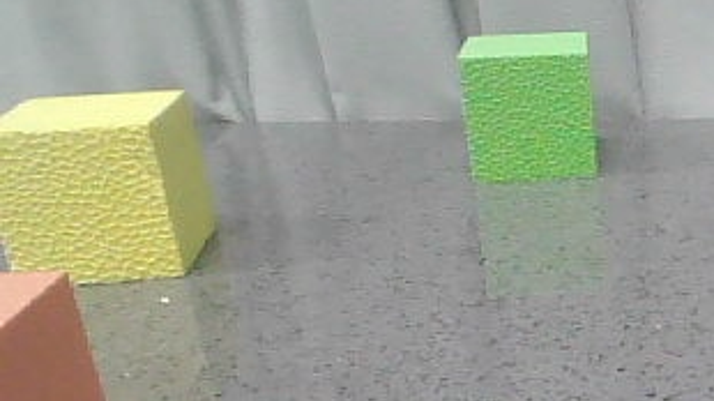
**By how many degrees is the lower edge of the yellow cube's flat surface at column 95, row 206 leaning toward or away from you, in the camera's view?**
away by 18 degrees

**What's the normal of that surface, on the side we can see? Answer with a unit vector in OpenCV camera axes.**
(-0.06, 0.29, -0.95)

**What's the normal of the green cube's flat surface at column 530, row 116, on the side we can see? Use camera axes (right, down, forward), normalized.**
(-0.14, 0.34, -0.93)

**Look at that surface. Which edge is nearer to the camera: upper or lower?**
upper

